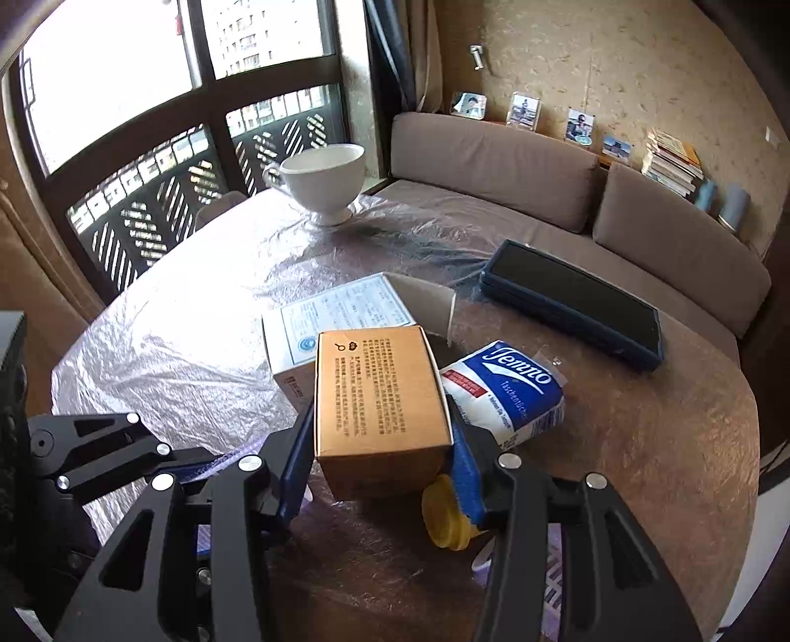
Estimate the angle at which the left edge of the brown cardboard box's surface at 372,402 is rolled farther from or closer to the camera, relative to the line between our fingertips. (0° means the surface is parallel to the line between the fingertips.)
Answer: 0°.
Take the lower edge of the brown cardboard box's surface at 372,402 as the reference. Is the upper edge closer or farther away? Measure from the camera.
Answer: Farther away.
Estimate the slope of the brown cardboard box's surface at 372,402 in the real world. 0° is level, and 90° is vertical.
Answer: 7°.
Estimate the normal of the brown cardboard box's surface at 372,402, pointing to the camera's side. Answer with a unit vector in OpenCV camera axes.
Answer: (0.04, -0.72, -0.69)
